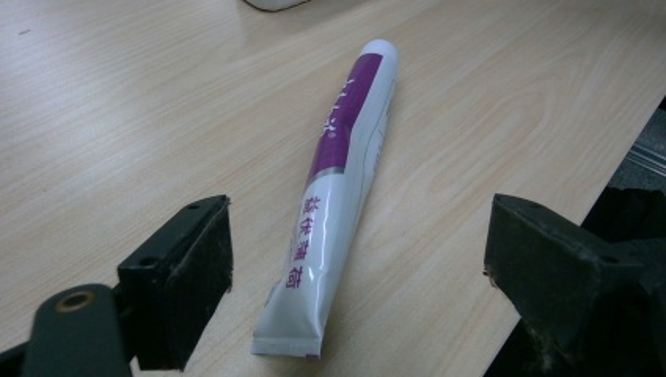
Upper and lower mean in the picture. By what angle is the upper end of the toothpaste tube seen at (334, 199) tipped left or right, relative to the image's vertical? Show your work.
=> Ends: upper (384, 40); lower (281, 363)
Result: Right by 18 degrees.
